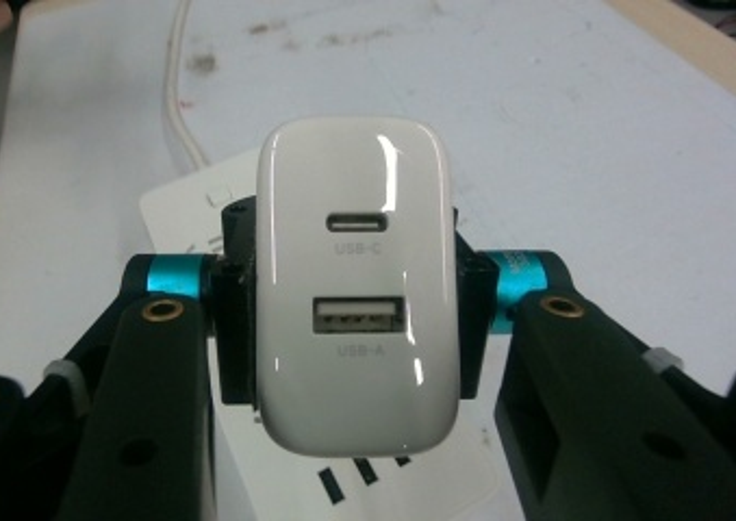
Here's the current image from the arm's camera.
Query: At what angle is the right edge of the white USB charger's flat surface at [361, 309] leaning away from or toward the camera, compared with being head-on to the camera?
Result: 6° away from the camera.
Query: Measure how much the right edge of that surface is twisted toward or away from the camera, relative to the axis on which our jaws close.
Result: 2° toward the camera.
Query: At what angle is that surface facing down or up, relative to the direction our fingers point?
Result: 22° up.
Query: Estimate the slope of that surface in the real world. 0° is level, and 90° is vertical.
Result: 32°.
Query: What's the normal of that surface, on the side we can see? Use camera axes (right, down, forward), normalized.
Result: [0.12, -0.08, -0.99]
